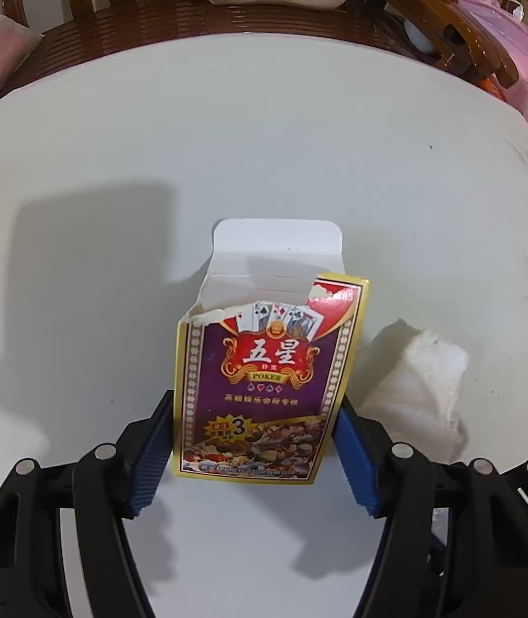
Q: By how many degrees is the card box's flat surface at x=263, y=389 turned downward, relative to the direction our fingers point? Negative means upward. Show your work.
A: Normal (right, down, forward): [0.11, 0.19, -0.97]
Fingers: [-0.04, -0.23, 0.97]
Result: -2
